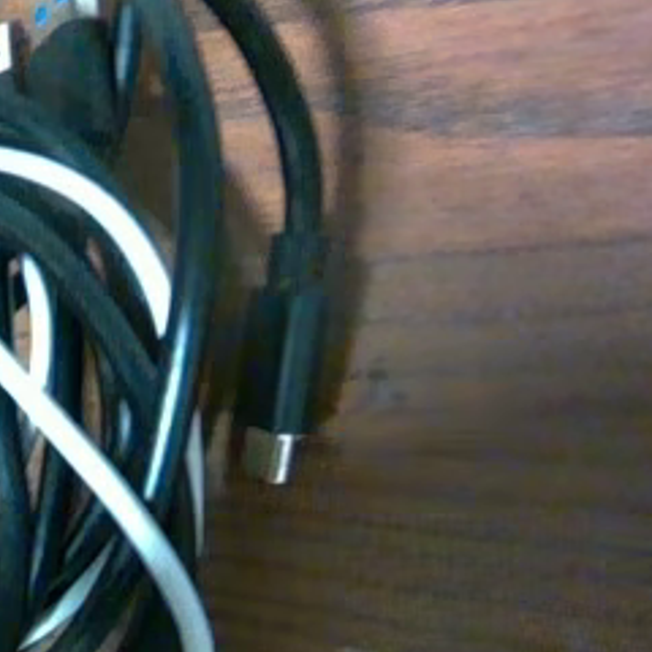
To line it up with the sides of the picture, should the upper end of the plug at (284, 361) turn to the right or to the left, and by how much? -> turn it 7° left
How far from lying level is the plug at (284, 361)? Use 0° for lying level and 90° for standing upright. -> 8°
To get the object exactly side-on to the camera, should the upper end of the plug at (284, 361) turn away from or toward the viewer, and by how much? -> turn it 3° toward the viewer
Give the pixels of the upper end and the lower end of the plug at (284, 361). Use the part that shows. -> (300, 234) and (268, 482)
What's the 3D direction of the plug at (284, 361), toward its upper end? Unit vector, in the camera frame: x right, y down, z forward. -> (0.08, -0.99, 0.09)
